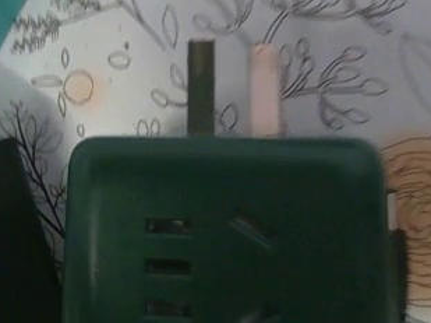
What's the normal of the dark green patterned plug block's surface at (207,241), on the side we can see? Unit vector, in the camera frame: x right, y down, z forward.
[-0.15, 0.04, -0.99]

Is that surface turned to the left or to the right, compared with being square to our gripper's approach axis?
to the left

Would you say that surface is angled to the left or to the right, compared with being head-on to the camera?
to the left

